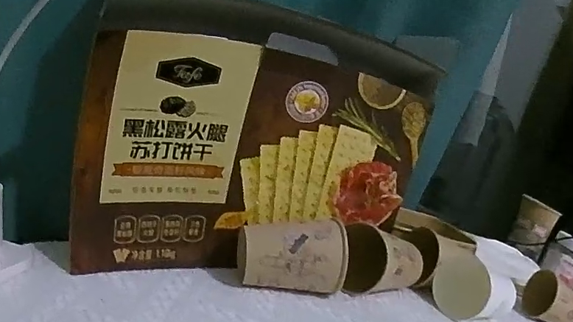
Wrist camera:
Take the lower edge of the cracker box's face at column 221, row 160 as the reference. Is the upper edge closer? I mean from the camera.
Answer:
yes
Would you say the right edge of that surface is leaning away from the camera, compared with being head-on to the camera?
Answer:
yes
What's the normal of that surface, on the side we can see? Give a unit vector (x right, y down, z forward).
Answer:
[0.41, 0.20, -0.89]
